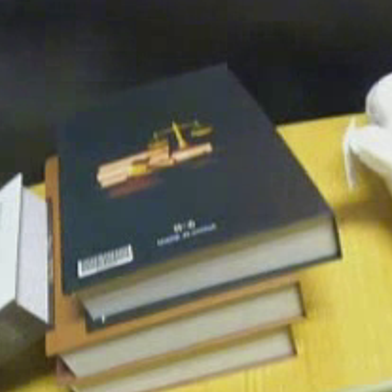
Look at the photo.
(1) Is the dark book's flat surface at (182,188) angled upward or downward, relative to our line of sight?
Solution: up
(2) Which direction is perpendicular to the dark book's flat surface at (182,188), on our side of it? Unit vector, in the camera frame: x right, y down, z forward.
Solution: x=-0.29, y=-0.76, z=-0.58
